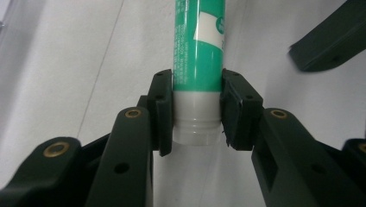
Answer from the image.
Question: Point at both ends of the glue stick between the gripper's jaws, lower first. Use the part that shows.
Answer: column 194, row 144 and column 200, row 0

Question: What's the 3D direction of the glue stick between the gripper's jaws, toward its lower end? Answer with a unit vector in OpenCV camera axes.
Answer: (-0.04, 0.99, 0.10)

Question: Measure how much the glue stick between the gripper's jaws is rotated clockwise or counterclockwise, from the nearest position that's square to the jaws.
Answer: clockwise by 2 deg

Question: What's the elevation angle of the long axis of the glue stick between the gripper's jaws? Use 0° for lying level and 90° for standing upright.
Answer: 13 deg

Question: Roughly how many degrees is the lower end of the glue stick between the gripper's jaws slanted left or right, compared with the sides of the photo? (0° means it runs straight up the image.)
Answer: left by 2 deg

